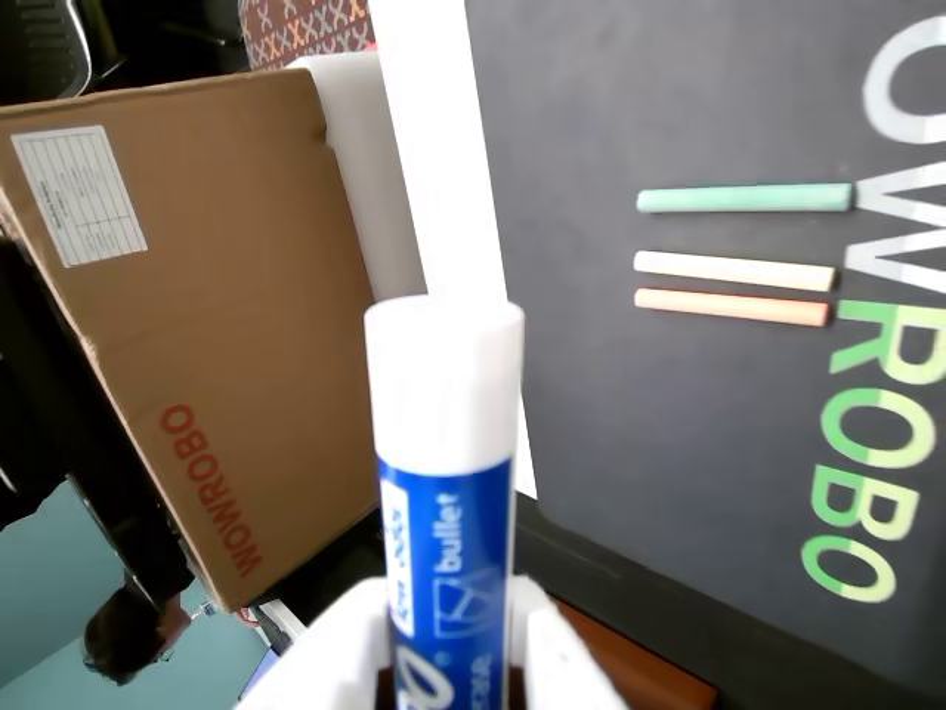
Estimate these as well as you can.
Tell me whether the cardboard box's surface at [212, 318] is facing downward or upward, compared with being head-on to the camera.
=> down
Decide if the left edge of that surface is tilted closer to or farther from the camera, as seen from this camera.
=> closer
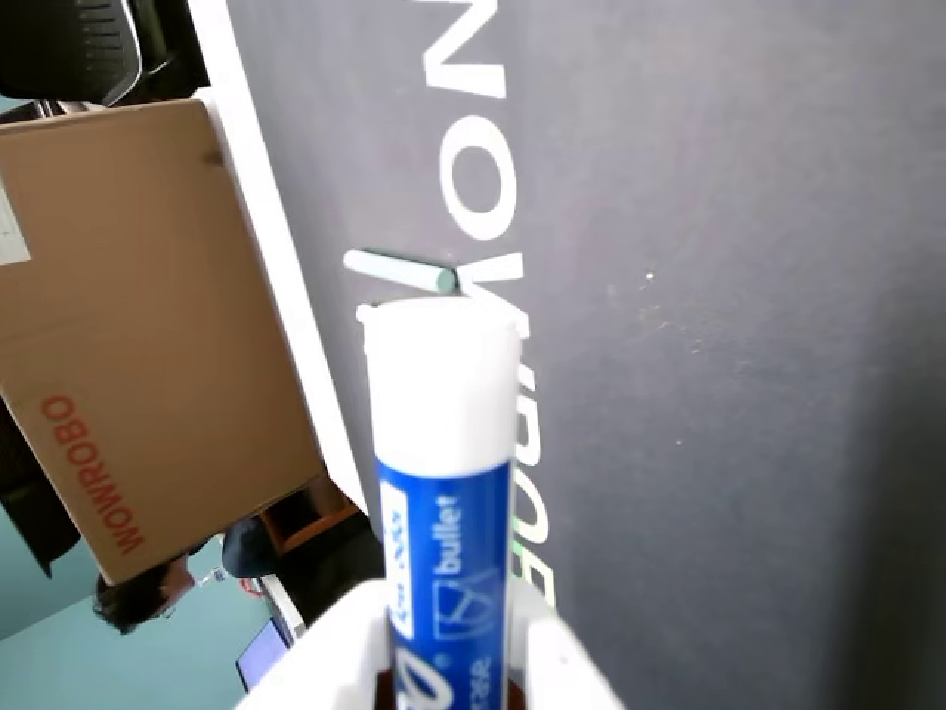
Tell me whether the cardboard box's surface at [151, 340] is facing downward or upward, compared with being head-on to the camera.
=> down
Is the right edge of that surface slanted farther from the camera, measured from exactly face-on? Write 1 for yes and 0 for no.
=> 1
